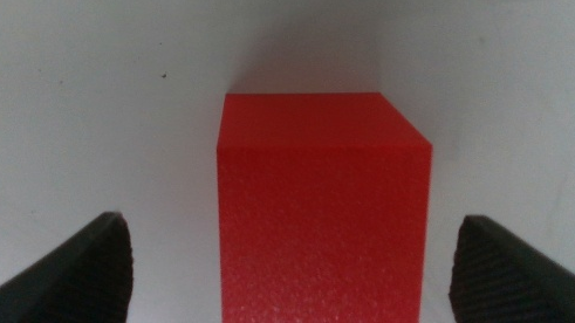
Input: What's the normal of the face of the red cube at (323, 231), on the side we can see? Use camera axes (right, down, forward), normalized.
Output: [0.05, 0.34, -0.94]
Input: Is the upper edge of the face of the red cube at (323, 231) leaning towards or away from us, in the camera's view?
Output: Towards
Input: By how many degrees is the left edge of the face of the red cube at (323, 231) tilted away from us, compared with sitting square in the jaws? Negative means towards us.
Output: -1
